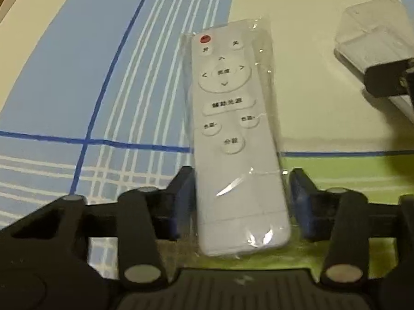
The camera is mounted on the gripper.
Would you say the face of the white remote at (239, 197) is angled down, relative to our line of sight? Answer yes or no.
No.
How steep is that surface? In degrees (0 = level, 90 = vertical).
7 deg.
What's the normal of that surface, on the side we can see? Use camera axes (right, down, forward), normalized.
[-0.20, -0.44, -0.88]
